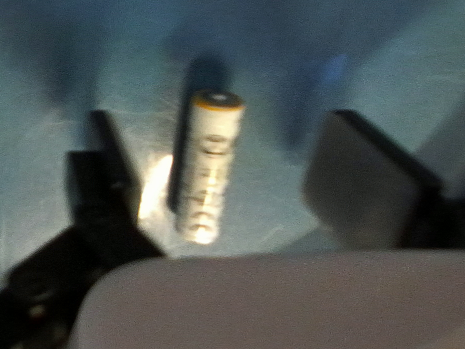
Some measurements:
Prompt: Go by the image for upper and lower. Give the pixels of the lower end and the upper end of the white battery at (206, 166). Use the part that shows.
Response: (193, 242) and (220, 91)

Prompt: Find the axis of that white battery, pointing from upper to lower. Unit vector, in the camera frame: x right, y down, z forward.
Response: (-0.18, 0.82, 0.55)

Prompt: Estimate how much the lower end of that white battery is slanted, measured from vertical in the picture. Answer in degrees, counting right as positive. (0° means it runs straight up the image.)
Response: -10

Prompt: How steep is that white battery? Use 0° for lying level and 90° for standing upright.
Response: 4°.

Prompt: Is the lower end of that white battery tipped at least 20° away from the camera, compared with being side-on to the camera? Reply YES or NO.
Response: YES

